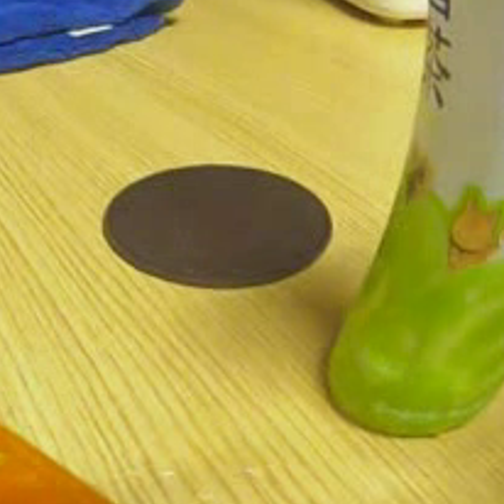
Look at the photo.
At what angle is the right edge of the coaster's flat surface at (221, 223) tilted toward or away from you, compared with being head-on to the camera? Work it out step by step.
Normal (right, down, forward): x=0.10, y=-0.78, z=-0.61
Result: 7 degrees away
